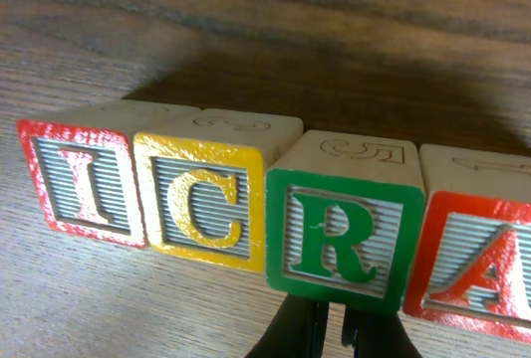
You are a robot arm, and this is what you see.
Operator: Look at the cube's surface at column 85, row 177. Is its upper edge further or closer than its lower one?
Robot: Closer.
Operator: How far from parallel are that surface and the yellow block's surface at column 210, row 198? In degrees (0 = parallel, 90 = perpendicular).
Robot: 1°.
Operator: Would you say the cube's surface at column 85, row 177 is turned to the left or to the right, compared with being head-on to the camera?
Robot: Left.
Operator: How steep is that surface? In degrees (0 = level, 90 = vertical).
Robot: 0°.
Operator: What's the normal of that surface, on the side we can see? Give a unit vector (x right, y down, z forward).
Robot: [-0.36, 0.36, -0.86]
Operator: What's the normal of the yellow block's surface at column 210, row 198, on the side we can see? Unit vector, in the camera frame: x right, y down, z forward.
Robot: [-0.34, 0.35, -0.87]
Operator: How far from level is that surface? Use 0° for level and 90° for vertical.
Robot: 2°.
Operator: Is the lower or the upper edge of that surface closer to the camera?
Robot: Upper.
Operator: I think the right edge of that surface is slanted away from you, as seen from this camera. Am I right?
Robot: No.
